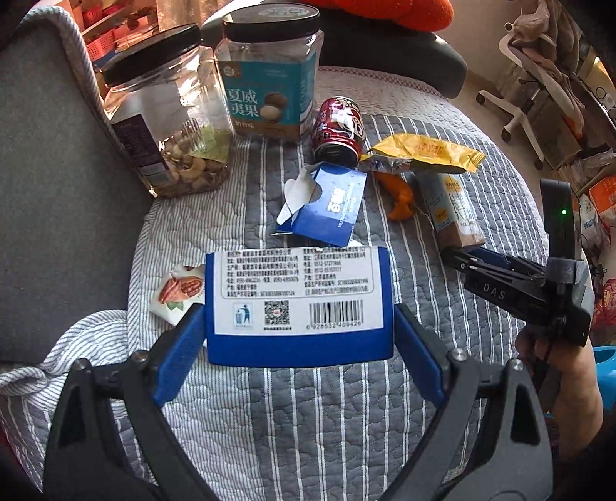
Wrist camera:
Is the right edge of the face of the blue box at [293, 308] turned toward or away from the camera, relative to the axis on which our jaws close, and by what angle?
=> Toward by 2 deg
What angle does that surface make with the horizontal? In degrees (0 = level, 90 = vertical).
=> 9 deg
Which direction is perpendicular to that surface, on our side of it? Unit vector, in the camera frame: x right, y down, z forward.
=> (0.03, -0.21, -0.98)
